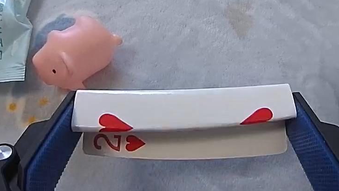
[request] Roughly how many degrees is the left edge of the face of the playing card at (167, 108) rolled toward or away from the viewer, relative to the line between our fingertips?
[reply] 2° toward the viewer
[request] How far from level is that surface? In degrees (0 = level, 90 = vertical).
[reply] 5°
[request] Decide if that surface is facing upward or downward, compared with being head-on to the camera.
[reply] Upward
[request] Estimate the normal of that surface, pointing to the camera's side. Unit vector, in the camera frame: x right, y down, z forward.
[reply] x=-0.02, y=-0.37, z=-0.93
